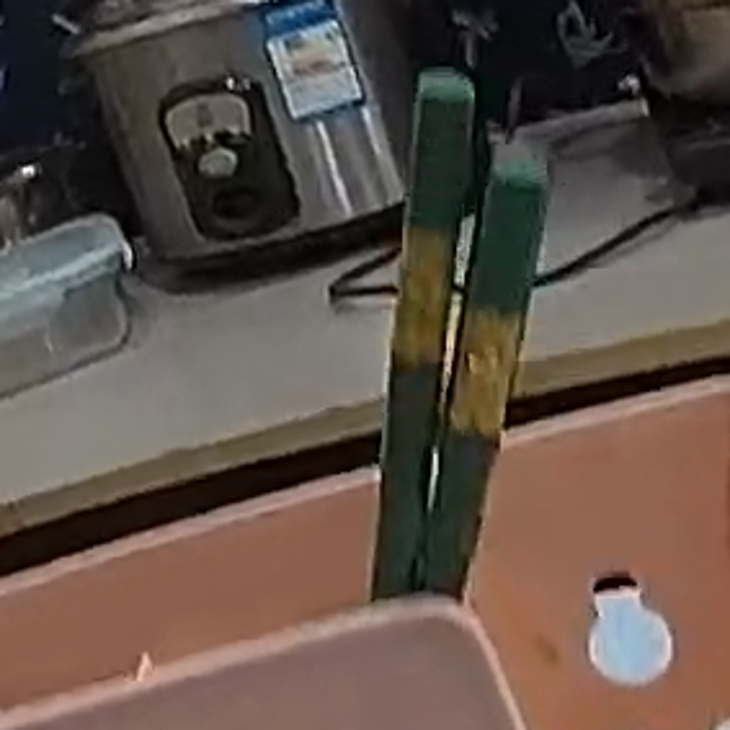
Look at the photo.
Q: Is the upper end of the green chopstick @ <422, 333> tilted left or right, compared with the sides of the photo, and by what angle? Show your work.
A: Ends: upper <451, 69>; lower <392, 599>
Result: 6 deg right
